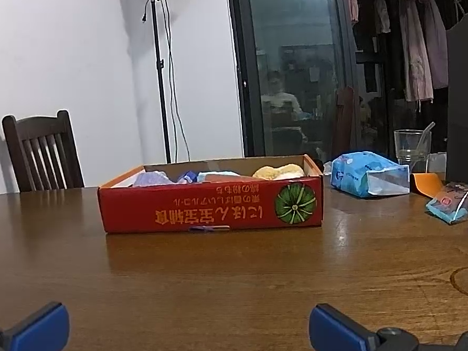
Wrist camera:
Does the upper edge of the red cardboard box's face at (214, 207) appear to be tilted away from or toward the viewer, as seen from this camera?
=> toward the viewer
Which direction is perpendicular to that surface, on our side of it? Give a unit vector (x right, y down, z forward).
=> (-0.08, 0.20, -0.98)
